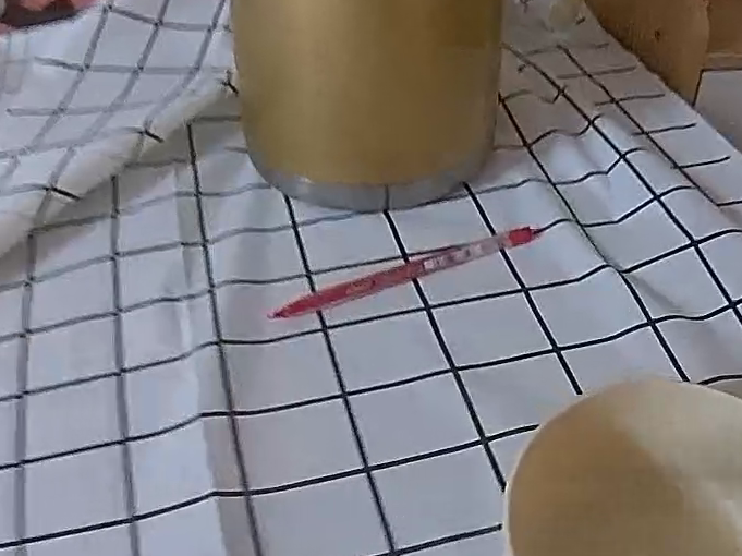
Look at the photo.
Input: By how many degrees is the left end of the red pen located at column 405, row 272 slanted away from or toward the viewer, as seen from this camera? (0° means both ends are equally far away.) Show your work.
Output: Ends: left column 271, row 317; right column 539, row 231
Axis, right to left (right, down, forward): (-0.92, 0.30, -0.26)
Result: toward by 18 degrees
